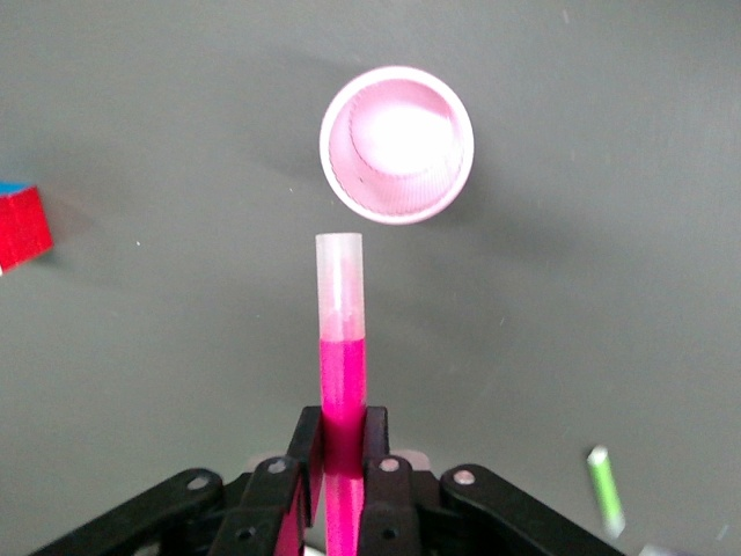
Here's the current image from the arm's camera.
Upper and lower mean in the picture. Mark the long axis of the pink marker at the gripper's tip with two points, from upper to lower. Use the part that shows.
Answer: (340, 234) and (345, 555)
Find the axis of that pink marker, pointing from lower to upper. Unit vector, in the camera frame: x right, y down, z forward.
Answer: x=-0.01, y=-1.00, z=-0.03
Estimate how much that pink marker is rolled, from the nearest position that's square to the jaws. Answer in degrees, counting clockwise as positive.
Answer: 0
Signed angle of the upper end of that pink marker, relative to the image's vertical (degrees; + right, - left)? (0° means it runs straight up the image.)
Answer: -1
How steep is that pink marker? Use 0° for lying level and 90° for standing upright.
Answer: 25 degrees
